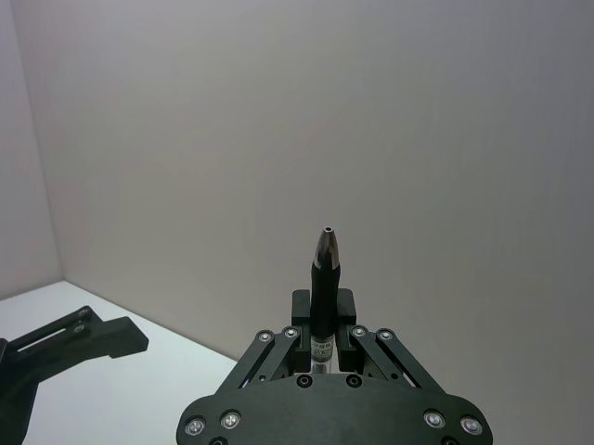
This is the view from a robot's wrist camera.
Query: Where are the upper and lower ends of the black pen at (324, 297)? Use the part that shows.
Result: (330, 226) and (318, 373)
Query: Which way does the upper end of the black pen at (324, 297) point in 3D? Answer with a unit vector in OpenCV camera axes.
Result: x=0.03, y=-0.90, z=-0.43
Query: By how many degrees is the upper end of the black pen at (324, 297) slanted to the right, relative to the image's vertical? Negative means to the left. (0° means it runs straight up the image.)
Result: 4
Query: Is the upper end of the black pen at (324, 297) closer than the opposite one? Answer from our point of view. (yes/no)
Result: Yes.
